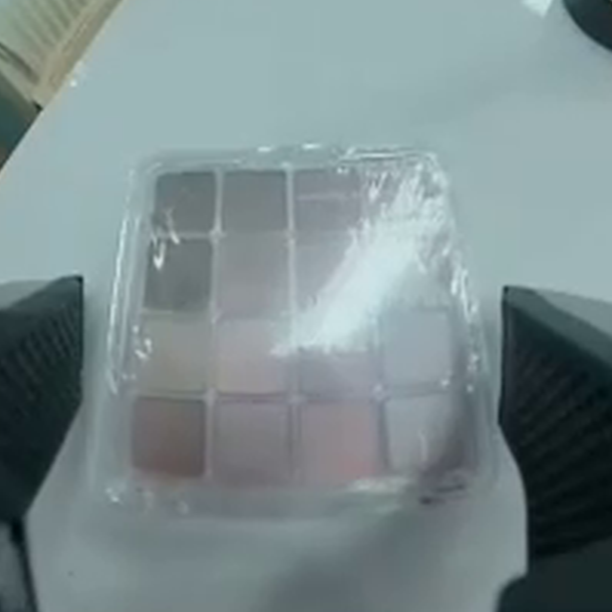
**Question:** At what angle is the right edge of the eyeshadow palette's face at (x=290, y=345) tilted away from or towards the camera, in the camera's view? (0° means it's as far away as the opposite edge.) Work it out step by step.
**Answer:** Normal (right, down, forward): (0.01, -0.12, -0.99)
Result: 1° towards

